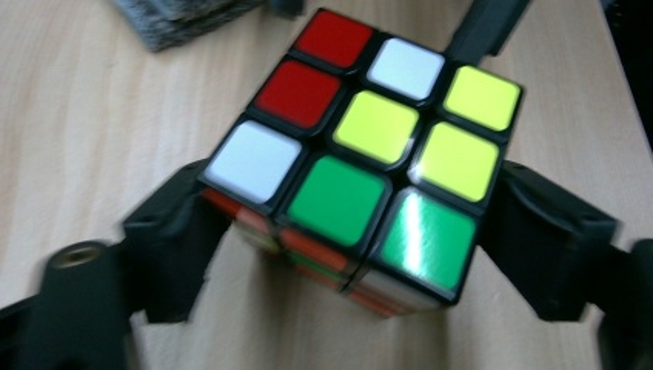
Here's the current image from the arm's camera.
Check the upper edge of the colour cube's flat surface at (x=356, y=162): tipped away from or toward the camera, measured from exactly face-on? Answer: away
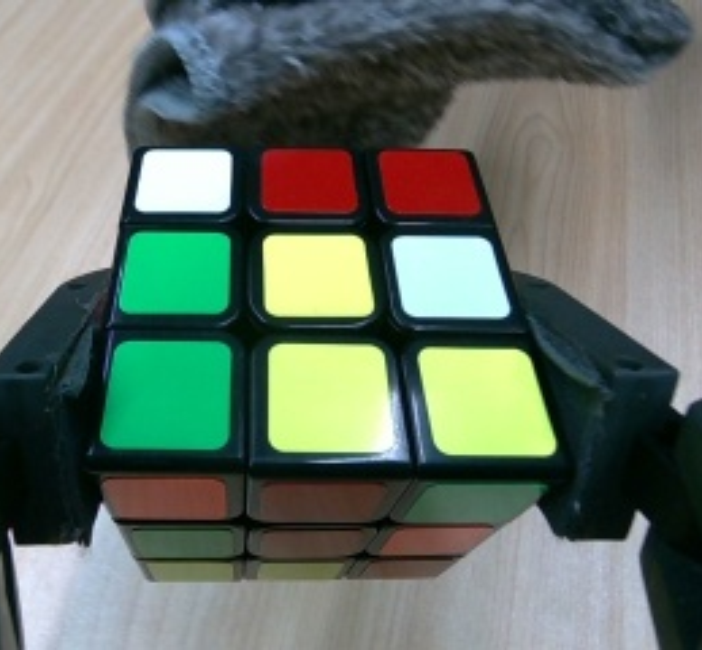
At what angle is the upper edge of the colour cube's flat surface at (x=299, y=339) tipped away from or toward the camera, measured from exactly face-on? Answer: 32 deg away
